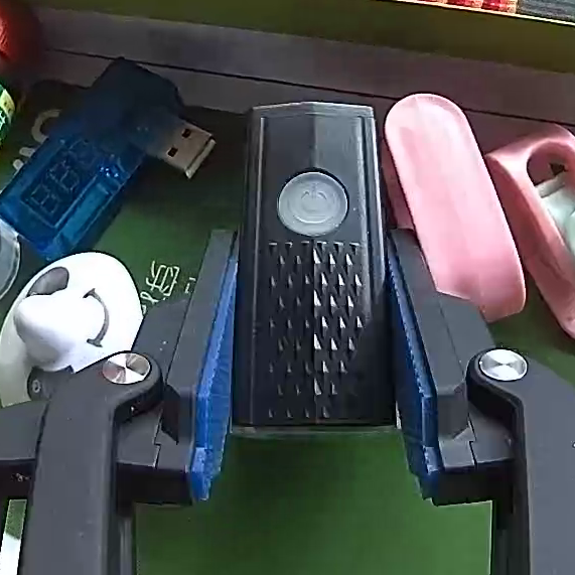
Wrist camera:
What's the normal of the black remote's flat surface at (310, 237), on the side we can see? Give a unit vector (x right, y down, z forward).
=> x=-0.11, y=-0.30, z=-0.95
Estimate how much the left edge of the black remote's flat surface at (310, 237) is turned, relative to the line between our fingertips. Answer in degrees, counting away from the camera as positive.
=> 5
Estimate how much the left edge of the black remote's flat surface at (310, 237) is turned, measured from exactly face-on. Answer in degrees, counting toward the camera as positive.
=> -5
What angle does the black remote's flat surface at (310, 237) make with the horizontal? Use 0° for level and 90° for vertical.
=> 2 degrees
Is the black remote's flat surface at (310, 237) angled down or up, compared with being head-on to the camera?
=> up
